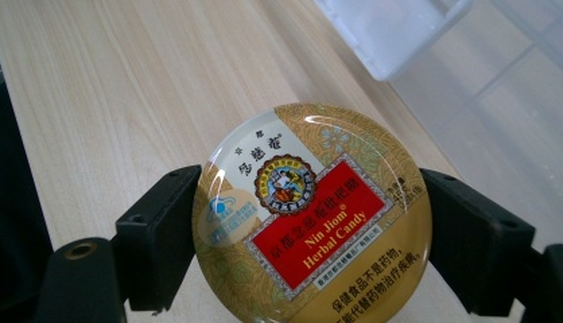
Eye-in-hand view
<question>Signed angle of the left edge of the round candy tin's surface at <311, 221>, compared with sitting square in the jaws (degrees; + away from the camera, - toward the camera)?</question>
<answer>2</answer>
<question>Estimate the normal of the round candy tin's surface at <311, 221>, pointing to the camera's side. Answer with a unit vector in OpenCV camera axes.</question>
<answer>[-0.01, -0.22, -0.98]</answer>
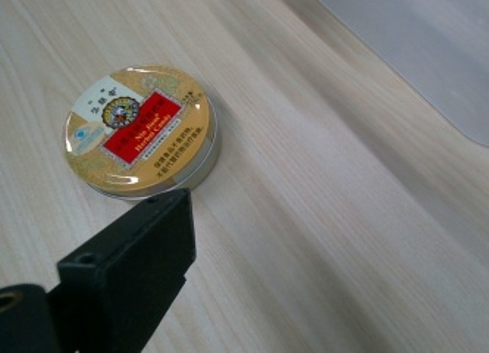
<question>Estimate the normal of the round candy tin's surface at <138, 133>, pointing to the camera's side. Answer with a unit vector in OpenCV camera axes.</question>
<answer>[-0.19, -0.37, -0.91]</answer>
